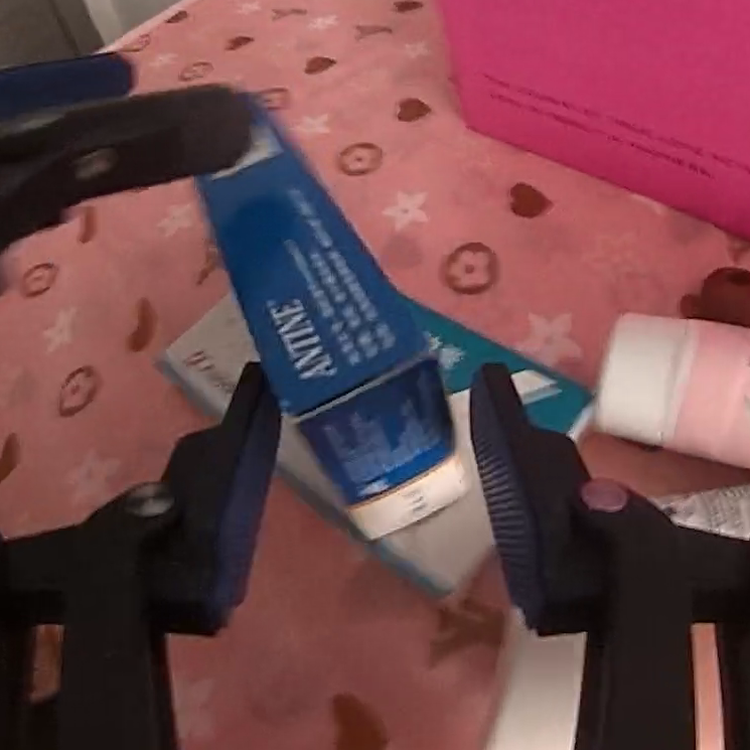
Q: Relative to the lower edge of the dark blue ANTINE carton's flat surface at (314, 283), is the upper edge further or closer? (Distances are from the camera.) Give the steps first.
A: Normal (right, down, forward): x=-0.21, y=-0.52, z=-0.83
Result: further
